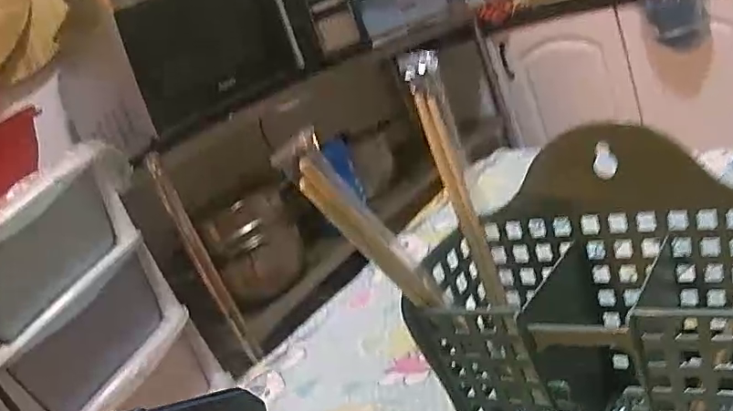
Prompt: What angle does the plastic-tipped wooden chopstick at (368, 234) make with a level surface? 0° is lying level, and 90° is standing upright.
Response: 74 degrees.

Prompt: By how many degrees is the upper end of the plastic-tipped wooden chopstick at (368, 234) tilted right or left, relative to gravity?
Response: 16 degrees left.

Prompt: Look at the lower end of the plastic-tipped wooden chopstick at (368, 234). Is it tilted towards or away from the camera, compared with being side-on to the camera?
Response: Away from the camera.

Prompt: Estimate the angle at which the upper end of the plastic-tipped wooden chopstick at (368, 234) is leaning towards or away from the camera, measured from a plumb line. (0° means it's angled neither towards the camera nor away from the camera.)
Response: 1 degree towards the camera.

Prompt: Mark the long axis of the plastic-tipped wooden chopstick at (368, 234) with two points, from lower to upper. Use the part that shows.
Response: (437, 310) and (301, 158)

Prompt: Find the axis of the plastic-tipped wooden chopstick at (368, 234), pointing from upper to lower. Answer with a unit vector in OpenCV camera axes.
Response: [0.63, 0.72, 0.29]

